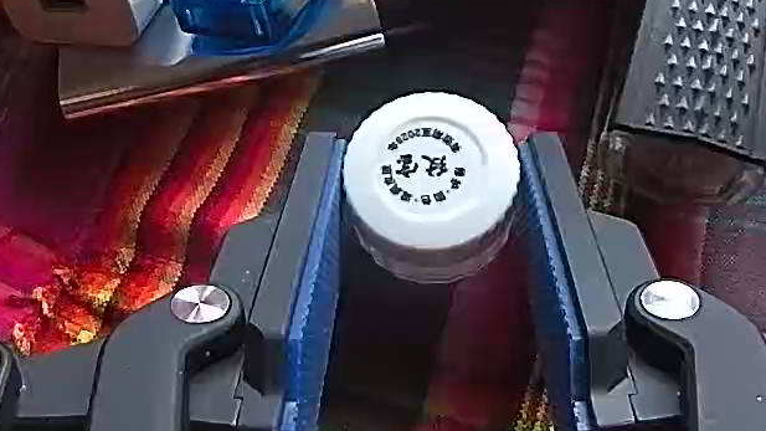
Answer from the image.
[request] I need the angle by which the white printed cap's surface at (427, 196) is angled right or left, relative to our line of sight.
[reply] left by 4°
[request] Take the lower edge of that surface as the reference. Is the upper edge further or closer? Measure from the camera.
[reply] further
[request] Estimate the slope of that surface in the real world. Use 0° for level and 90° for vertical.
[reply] 1°
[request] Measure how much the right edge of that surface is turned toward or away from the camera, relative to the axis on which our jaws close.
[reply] toward the camera by 4°
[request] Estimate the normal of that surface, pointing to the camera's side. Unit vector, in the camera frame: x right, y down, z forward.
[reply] [-0.12, -0.34, -0.93]
